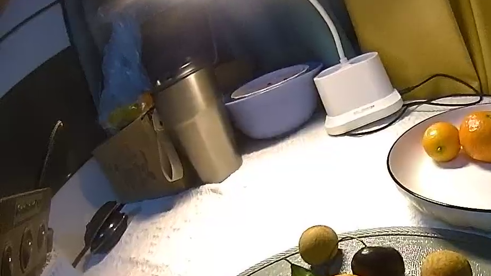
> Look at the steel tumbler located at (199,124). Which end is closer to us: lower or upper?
The upper end
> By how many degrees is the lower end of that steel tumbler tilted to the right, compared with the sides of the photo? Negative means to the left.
24
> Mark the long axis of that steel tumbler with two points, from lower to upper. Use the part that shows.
(225,179) and (176,69)
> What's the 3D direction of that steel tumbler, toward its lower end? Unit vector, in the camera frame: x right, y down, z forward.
(0.41, 0.86, 0.31)
